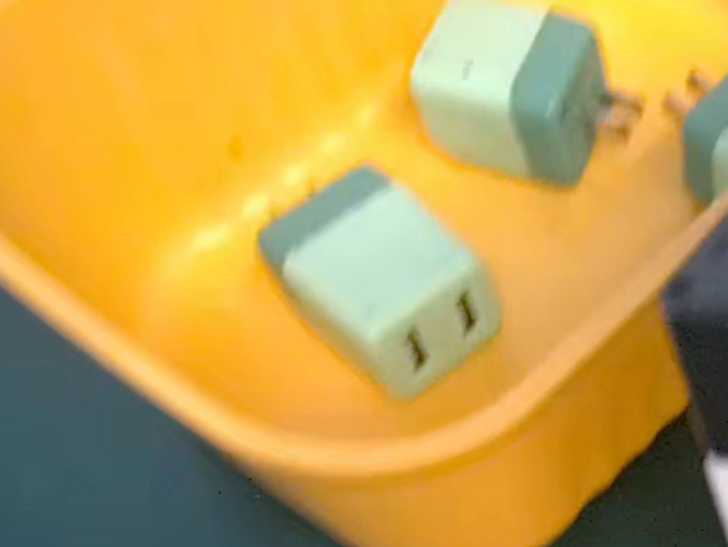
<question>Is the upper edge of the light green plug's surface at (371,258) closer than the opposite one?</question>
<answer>no</answer>
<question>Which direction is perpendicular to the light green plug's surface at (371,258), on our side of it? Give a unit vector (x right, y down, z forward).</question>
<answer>[-0.26, -0.65, -0.71]</answer>
